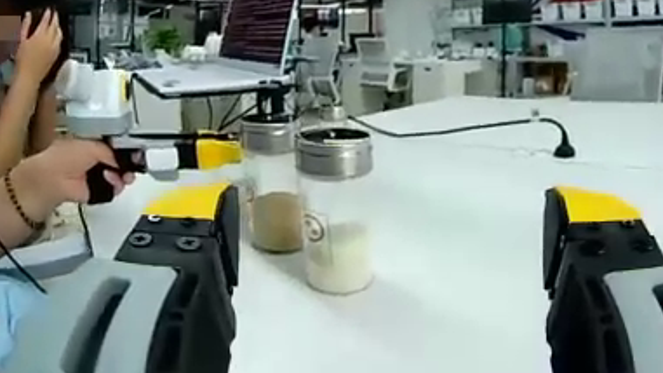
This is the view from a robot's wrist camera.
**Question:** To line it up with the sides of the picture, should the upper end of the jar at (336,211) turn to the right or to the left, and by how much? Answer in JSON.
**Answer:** {"turn": "right", "degrees": 4}

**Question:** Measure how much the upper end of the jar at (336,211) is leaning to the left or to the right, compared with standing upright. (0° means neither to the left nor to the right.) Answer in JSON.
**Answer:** {"direction": "left", "degrees": 1}

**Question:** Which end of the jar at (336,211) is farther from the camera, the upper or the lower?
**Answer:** Lower

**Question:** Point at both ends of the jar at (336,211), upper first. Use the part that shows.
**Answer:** (331,127) and (343,293)

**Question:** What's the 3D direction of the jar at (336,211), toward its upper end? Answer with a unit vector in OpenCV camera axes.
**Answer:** [-0.05, -0.92, -0.39]

